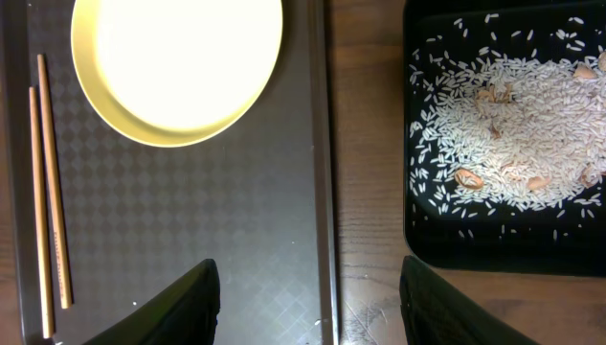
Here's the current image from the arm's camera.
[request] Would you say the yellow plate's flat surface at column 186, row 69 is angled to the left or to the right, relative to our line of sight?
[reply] left
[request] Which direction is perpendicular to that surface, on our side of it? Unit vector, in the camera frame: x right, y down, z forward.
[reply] x=-0.18, y=0.04, z=-0.98
